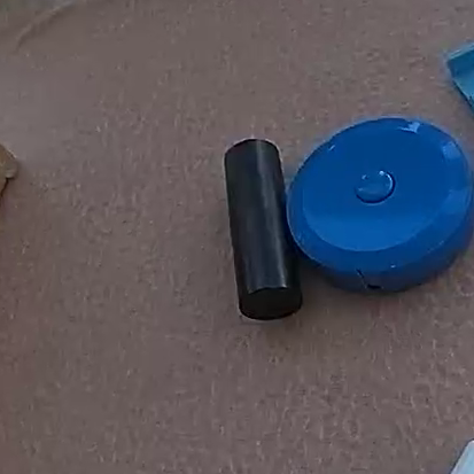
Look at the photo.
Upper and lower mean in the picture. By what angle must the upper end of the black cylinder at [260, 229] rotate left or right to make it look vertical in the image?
turn it right by 6°
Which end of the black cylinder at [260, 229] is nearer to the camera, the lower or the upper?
the lower end
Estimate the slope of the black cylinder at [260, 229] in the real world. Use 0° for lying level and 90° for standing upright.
1°
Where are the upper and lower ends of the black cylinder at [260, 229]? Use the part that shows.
[251, 137] and [271, 320]
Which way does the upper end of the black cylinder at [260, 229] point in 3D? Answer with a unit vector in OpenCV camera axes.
[-0.08, -0.82, 0.57]
